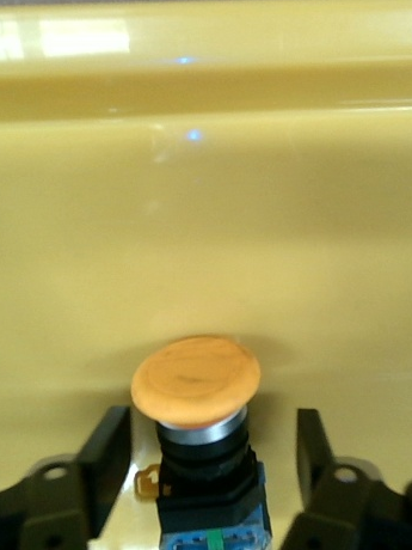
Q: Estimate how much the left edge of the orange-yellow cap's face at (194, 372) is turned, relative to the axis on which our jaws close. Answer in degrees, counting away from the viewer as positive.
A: 2
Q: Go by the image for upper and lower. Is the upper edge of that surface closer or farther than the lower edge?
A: farther
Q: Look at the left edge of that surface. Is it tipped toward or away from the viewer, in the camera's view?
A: away from the viewer
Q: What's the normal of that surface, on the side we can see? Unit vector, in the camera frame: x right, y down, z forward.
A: (-0.10, -0.83, -0.54)
